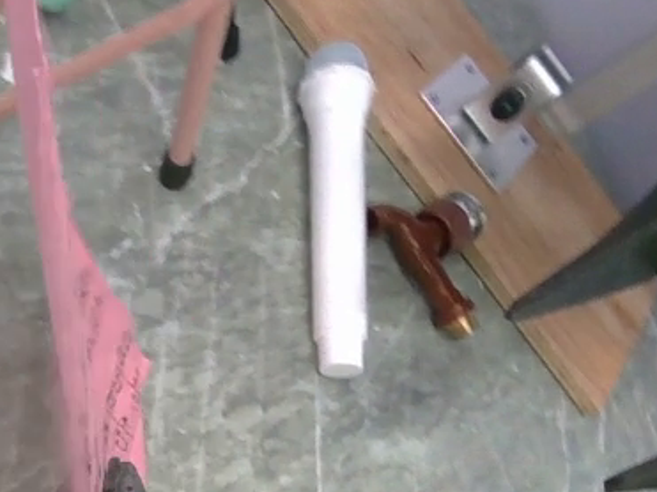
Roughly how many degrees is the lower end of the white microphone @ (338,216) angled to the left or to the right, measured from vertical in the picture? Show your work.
Ends: lower (340,377); upper (336,42)
Result: to the right by 1 degree

